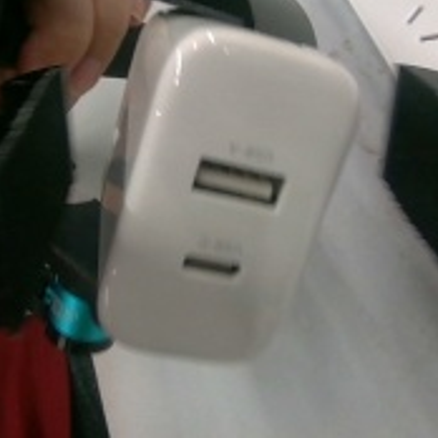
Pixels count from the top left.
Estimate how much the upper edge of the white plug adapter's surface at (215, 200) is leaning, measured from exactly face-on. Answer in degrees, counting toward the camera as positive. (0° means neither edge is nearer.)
22

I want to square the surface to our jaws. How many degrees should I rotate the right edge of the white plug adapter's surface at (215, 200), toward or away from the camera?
turn it 2° toward the camera

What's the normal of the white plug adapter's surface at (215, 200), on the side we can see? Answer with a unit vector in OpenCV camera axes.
[0.09, 0.40, -0.91]

